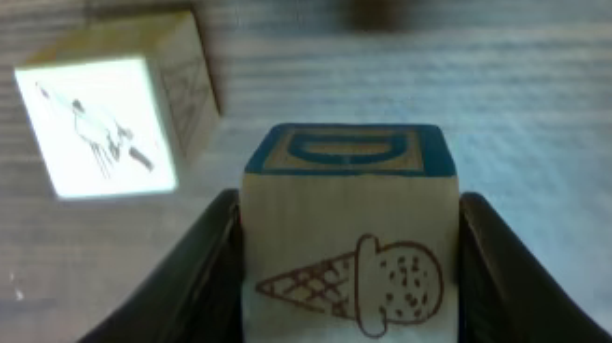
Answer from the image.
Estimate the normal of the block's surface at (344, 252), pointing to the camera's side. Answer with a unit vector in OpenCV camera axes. x=-0.10, y=0.22, z=-0.97
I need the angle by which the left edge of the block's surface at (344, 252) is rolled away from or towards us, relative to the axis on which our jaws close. 1 deg away
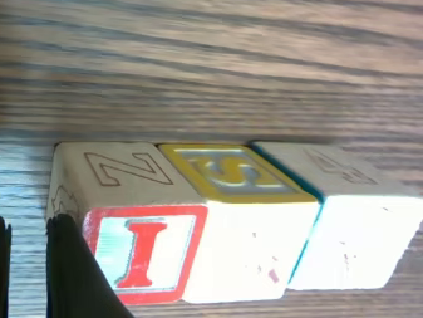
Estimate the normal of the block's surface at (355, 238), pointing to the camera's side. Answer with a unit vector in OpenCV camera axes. x=0.52, y=0.42, z=-0.75
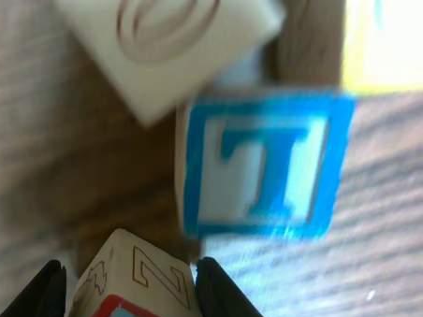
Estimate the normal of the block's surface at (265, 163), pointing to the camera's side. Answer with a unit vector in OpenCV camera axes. x=0.16, y=0.30, z=-0.94
